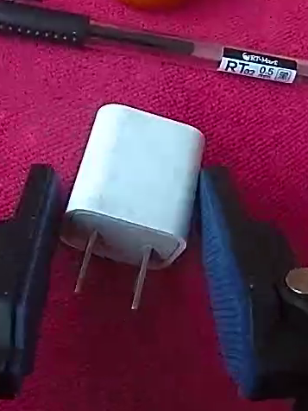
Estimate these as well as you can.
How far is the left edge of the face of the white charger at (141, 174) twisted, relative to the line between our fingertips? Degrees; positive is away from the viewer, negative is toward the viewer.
-10
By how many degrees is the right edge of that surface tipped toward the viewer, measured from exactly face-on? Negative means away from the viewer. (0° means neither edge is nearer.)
-13
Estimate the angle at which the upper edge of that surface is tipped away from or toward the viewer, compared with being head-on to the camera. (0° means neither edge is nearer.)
away by 28°
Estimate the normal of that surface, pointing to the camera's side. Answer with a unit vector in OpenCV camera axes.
[0.22, -0.40, -0.89]
